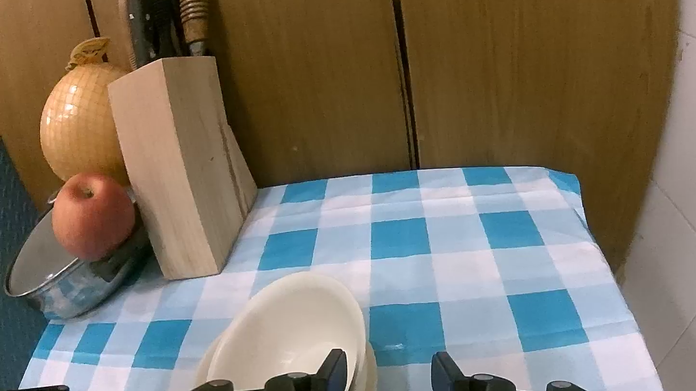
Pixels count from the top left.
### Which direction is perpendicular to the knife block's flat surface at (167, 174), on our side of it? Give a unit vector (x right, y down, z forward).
[-0.07, 0.33, -0.94]

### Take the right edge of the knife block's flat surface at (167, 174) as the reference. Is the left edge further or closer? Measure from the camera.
further

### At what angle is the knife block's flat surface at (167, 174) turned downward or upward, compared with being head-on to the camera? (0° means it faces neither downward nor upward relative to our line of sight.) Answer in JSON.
{"direction": "down", "degrees": 19}

